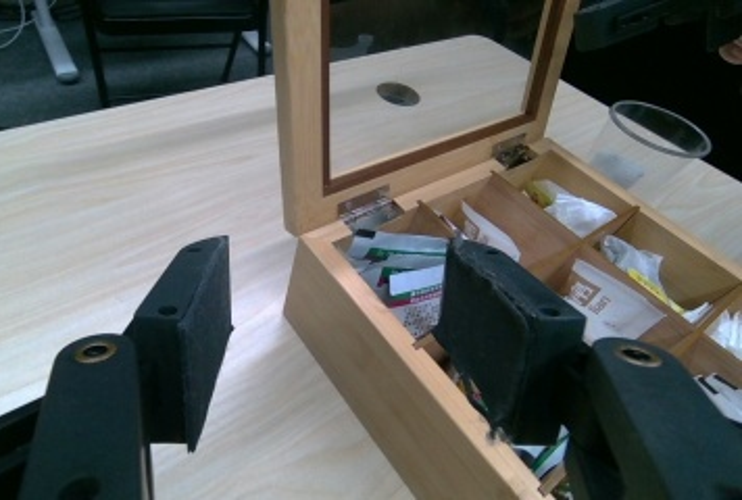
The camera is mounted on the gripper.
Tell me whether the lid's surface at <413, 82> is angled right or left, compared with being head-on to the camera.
right

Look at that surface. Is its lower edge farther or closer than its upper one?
farther

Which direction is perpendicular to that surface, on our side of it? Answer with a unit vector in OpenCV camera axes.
[0.68, 0.42, -0.60]

